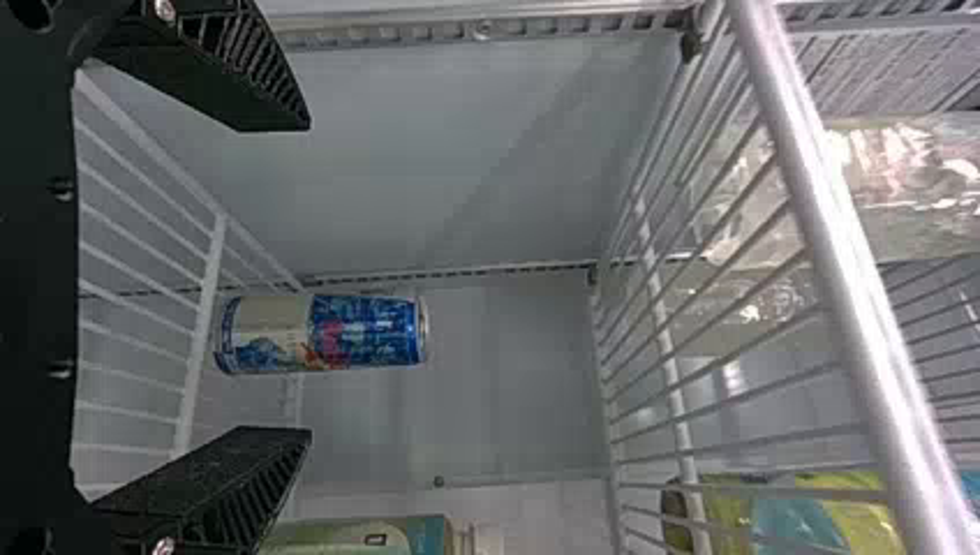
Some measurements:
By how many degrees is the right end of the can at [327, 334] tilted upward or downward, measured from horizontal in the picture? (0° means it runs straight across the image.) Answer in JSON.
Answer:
{"direction": "up", "degrees": 3}
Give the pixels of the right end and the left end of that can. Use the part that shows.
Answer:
[426, 329] and [215, 339]
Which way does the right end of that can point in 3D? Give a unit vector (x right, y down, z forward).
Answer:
x=1.00, y=-0.04, z=0.04
